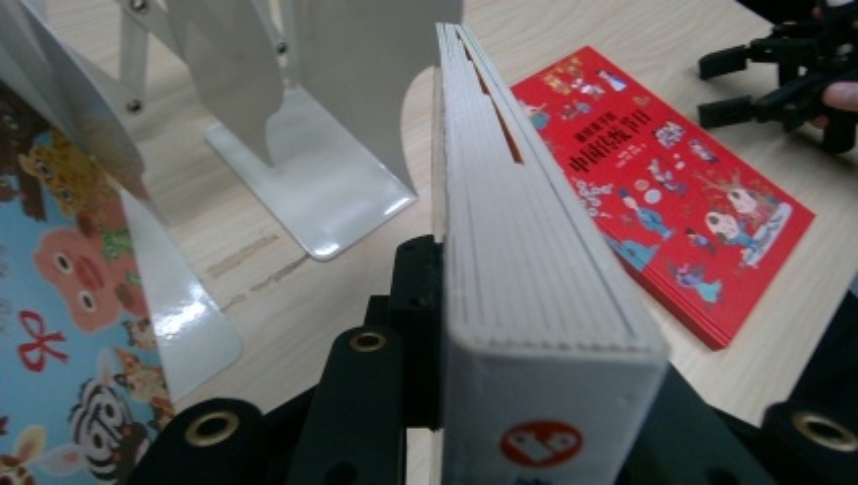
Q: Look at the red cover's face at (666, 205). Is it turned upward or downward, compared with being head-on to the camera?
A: upward
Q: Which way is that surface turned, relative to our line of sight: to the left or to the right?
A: to the right
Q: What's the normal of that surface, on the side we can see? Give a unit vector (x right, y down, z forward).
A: [0.16, -0.50, -0.85]
